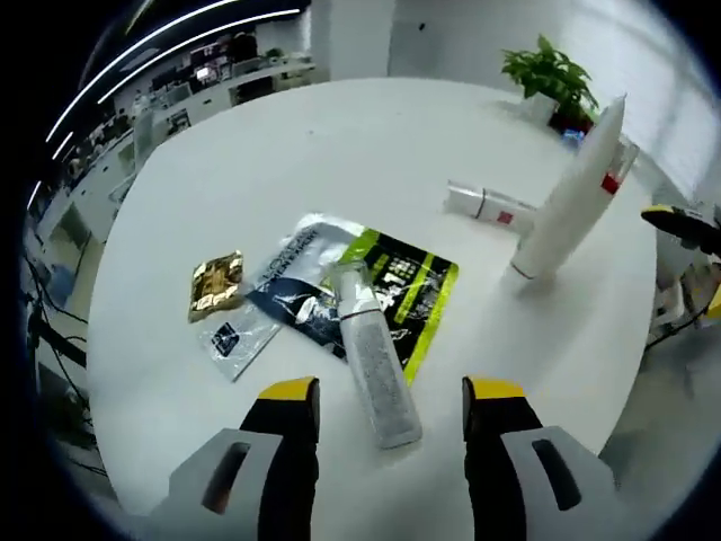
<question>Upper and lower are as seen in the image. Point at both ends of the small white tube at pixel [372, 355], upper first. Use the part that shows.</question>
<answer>[348, 262] and [400, 445]</answer>
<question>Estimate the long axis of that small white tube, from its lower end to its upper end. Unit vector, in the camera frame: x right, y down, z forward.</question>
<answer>(-0.22, -0.78, 0.59)</answer>
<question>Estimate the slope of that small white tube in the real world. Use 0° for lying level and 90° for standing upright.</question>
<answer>2°</answer>
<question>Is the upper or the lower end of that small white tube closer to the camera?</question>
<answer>lower</answer>
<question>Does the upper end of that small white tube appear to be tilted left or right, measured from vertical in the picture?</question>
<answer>left</answer>
